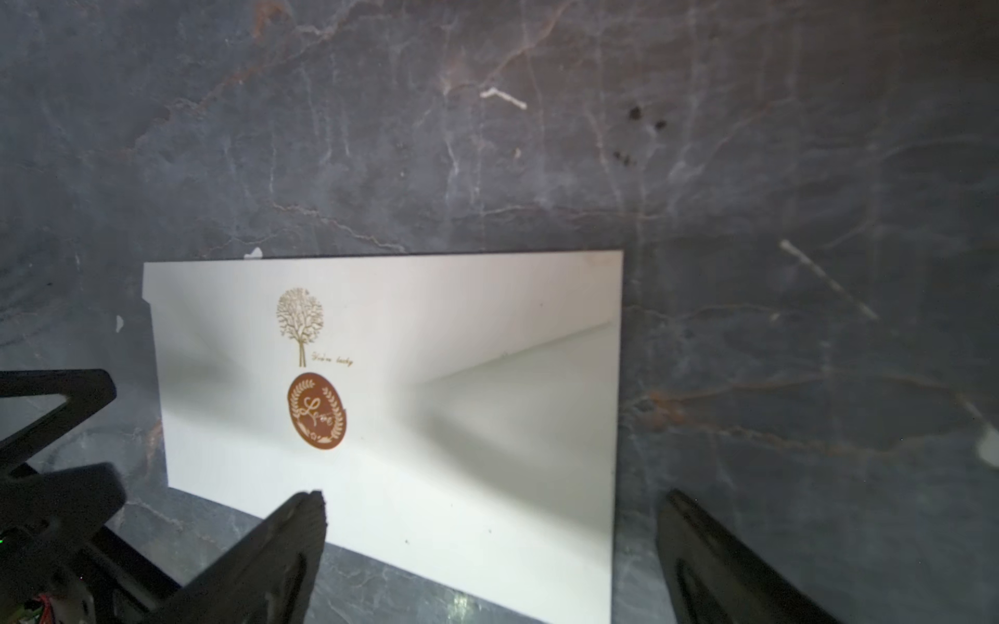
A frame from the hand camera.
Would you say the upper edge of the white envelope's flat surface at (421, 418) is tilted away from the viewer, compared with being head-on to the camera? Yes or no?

no

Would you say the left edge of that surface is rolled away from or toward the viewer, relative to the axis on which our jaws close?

away from the viewer

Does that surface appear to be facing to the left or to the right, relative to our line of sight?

to the left

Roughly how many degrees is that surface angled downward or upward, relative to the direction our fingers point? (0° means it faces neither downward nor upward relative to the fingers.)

upward by 18 degrees

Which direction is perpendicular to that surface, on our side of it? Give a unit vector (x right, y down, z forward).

(-0.34, 0.14, -0.93)

